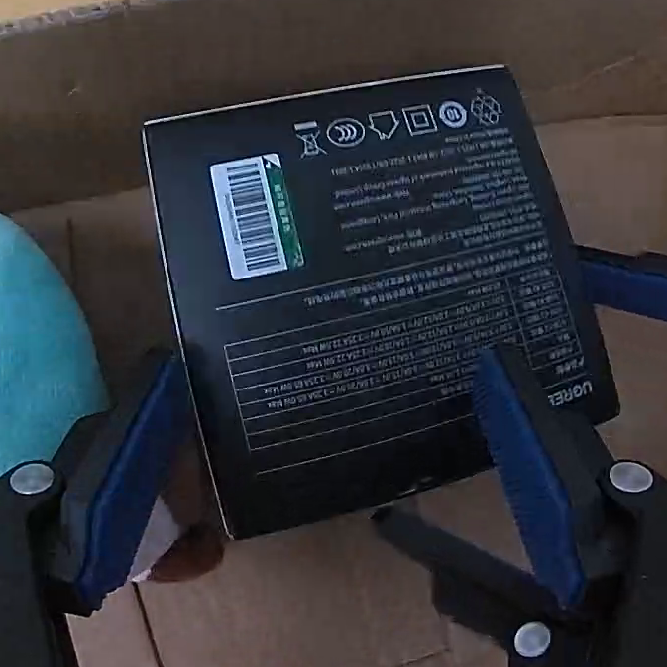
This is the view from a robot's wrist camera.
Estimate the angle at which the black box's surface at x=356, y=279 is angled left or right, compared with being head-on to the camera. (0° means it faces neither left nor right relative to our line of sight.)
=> Right by 10°.
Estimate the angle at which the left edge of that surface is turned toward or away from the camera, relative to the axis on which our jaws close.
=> Toward the camera by 7°.
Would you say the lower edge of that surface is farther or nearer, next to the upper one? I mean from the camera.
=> Nearer.
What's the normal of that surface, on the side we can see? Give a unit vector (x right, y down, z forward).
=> [0.14, -0.09, -0.99]
